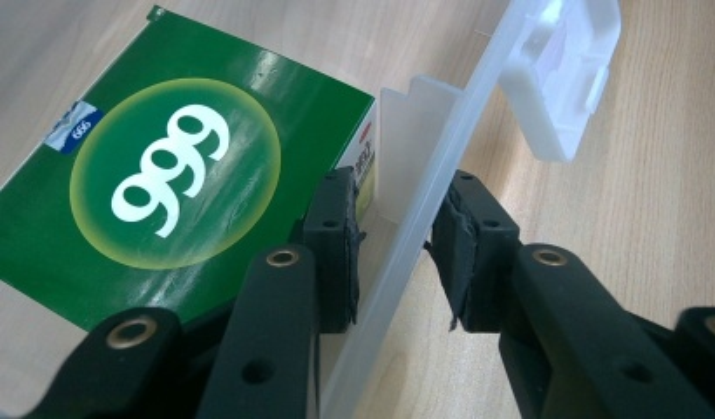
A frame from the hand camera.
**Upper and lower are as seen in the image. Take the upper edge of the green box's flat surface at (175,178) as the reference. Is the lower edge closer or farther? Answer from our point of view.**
Closer

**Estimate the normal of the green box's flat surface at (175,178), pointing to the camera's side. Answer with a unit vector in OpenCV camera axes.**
[-0.02, -0.31, -0.95]

